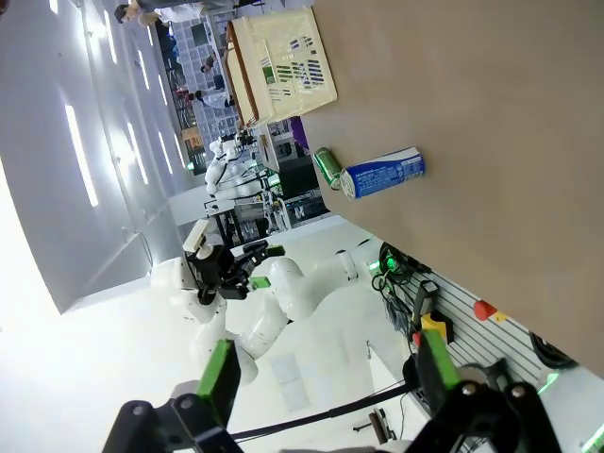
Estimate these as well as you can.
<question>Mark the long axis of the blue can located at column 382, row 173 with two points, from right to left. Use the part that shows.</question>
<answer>column 423, row 160 and column 341, row 187</answer>
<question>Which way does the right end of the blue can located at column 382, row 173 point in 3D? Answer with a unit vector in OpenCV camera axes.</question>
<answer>[0.94, -0.34, 0.06]</answer>
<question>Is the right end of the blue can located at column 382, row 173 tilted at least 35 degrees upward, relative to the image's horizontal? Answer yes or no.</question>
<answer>no</answer>
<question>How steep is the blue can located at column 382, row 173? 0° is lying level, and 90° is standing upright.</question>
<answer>84 degrees</answer>
